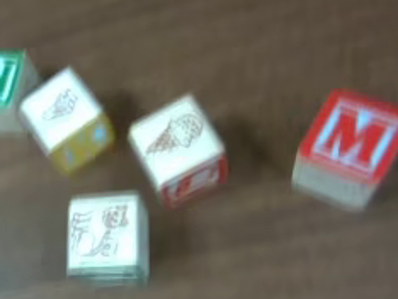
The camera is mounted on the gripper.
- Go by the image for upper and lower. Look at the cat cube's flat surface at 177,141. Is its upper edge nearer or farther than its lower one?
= Farther.
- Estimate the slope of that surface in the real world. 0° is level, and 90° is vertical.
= 2 deg.
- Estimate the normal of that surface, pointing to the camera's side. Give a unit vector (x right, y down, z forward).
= (-0.11, -0.38, -0.92)
